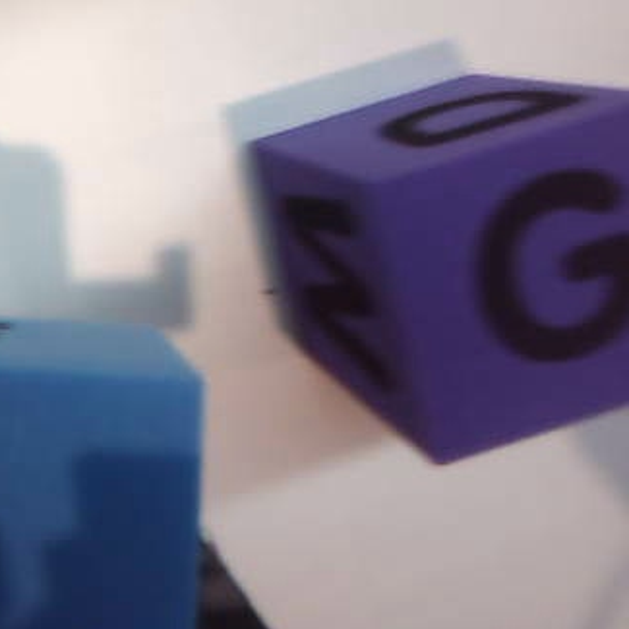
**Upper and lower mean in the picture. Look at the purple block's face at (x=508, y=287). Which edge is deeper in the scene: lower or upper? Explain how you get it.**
Normal (right, down, forward): (0.40, 0.29, -0.87)
Result: lower

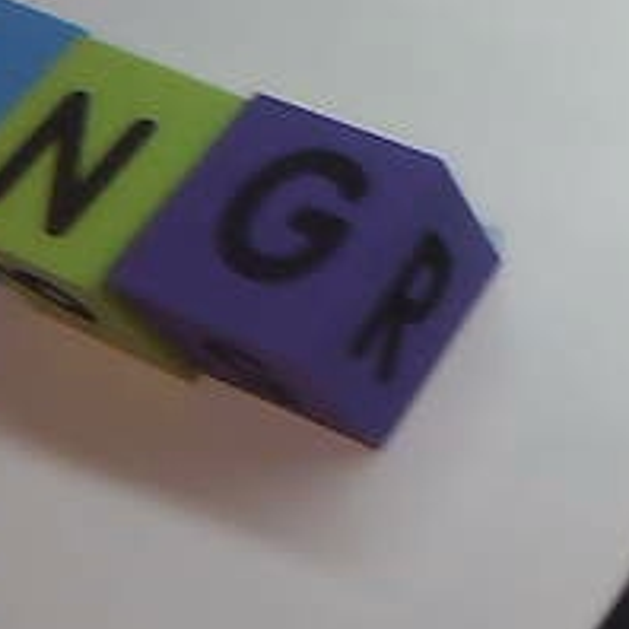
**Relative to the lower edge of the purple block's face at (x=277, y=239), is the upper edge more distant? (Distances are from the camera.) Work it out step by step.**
Normal (right, down, forward): (-0.35, -0.43, -0.83)
Result: yes

